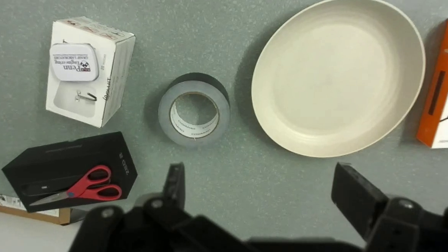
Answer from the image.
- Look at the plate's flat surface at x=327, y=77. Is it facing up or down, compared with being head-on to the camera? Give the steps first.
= Normal (right, down, forward): [-0.01, 0.40, -0.92]
Result: down
